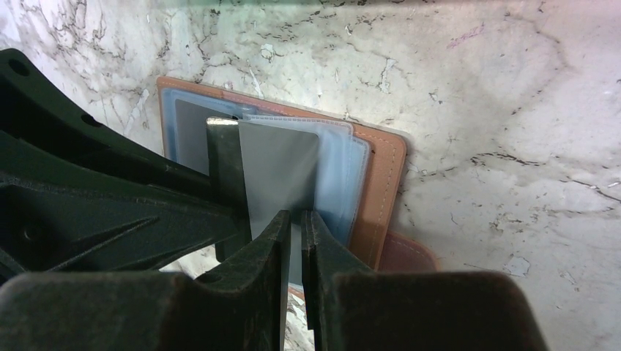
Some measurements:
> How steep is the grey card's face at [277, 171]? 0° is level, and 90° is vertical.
8 degrees
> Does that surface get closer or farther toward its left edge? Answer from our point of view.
farther
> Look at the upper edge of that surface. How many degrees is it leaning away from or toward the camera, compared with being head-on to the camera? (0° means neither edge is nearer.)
toward the camera by 16 degrees
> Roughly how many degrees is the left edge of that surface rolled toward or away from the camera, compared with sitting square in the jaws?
away from the camera by 30 degrees
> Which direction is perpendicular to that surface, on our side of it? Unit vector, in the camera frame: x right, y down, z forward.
[-0.50, 0.24, -0.83]
